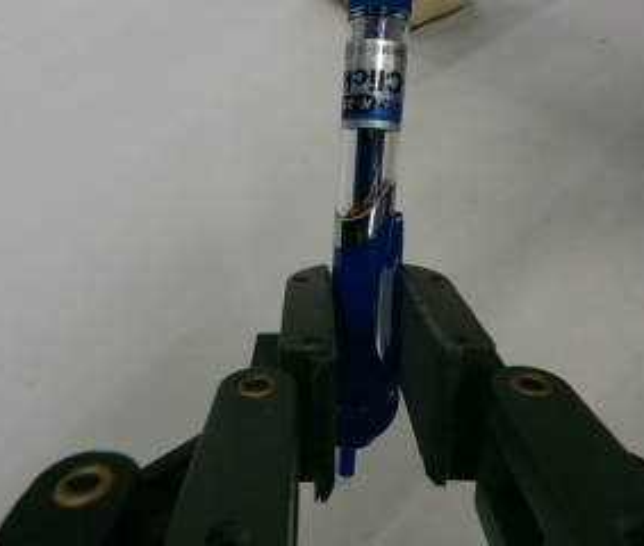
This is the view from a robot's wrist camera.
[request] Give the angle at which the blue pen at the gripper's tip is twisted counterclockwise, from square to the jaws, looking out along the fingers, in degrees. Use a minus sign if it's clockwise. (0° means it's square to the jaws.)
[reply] 0
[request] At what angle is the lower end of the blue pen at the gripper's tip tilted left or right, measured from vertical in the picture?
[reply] 1° left
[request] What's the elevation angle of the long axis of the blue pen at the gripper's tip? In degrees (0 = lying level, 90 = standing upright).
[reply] 49°
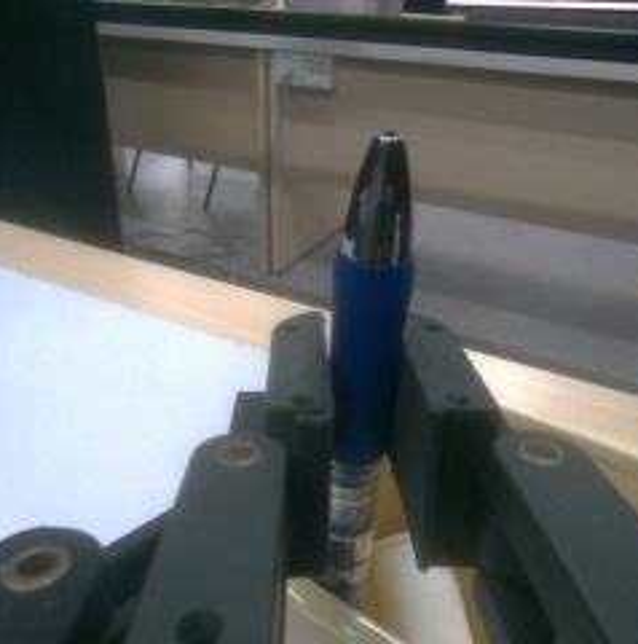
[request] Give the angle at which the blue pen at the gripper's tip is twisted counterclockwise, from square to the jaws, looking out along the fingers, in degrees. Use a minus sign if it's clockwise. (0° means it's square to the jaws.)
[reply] -2
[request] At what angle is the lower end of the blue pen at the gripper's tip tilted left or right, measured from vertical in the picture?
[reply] 5° left
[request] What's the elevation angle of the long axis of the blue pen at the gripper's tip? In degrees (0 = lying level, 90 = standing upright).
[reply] 80°
